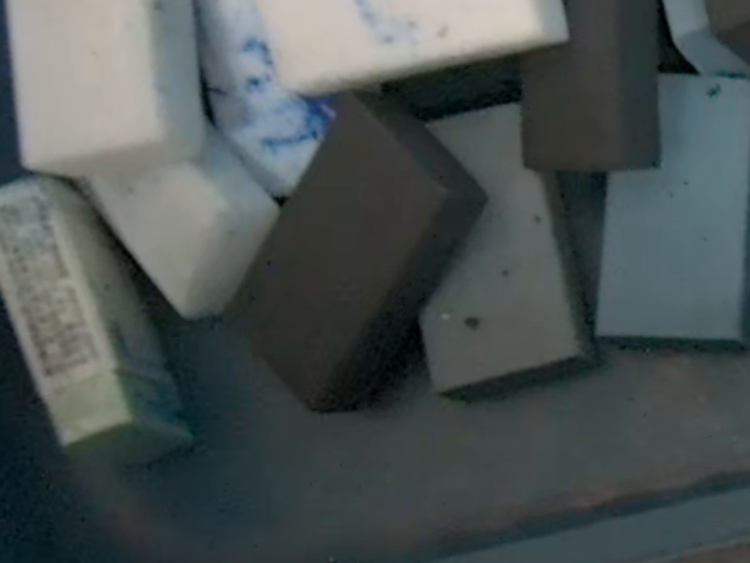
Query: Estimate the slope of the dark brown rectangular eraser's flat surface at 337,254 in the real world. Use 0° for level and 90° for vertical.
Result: 22°
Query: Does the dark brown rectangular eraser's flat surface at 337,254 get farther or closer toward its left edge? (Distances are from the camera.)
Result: Farther
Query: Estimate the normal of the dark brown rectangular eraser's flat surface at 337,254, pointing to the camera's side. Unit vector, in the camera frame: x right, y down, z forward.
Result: x=-0.71, y=0.03, z=-0.70
